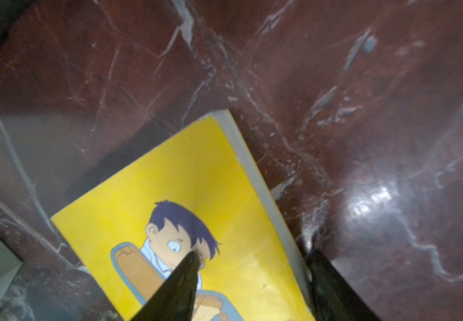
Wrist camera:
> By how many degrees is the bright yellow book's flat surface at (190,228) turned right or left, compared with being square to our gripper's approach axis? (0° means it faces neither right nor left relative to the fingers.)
left by 12°
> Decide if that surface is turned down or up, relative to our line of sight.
down
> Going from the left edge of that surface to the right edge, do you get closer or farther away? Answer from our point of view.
closer
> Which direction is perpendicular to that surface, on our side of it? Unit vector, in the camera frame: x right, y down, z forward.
(-0.32, 0.29, -0.90)
